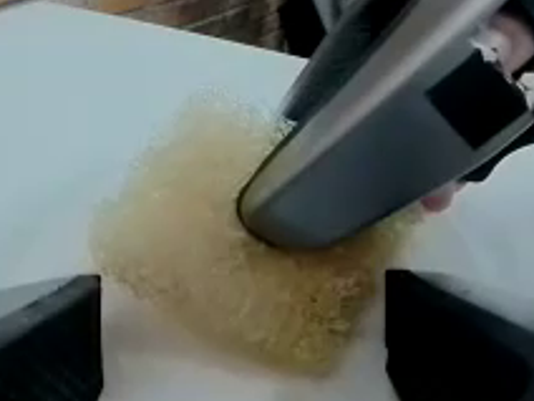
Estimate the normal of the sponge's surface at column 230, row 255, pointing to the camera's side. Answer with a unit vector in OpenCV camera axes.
x=0.20, y=0.20, z=-0.96
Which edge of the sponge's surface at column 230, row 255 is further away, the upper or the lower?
the lower edge
